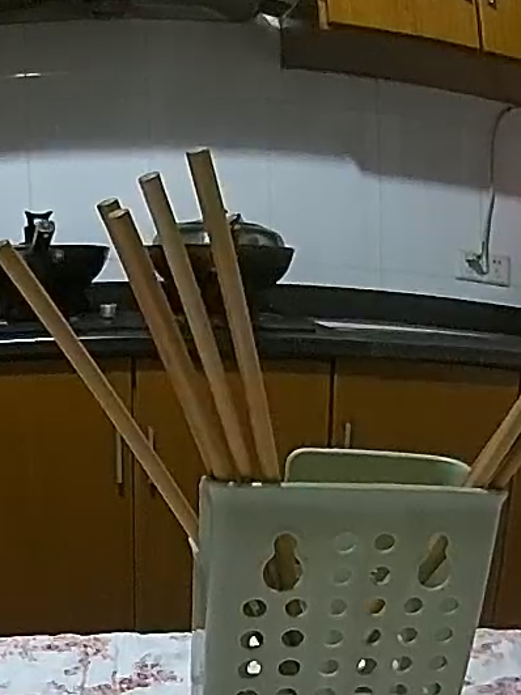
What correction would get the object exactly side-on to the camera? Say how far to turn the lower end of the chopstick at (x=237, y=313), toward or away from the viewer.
Turn it 26 deg toward the viewer.

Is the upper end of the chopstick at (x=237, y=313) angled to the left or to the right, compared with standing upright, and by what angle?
13 deg left.

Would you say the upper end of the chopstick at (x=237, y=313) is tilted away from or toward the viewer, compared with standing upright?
Toward.

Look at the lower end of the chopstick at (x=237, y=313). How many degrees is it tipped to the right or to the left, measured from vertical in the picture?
13 deg right.

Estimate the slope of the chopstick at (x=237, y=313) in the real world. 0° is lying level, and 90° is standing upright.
63 deg.

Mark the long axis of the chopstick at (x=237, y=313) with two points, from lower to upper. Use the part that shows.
(x=272, y=480) and (x=197, y=149)

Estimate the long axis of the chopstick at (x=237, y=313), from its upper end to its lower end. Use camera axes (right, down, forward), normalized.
[0.16, 0.87, 0.46]

